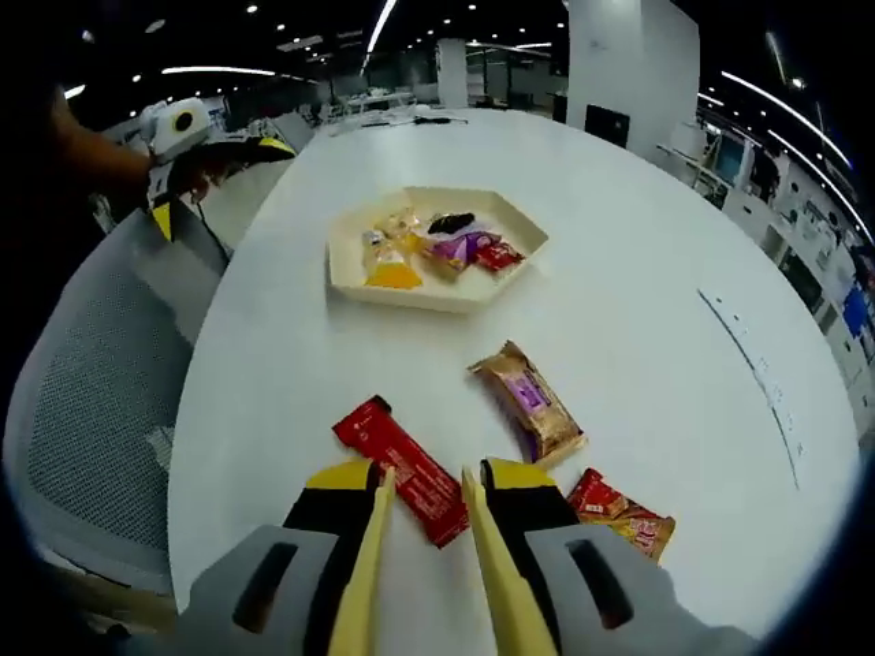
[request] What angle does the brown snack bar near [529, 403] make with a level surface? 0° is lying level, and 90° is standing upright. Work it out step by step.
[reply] Ends: upper [491, 350]; lower [566, 456]
Axis, lower to upper (right, down, forward): x=-0.43, y=-0.68, z=0.60
Up: x=-0.04, y=-0.65, z=-0.76
Result: 0 degrees
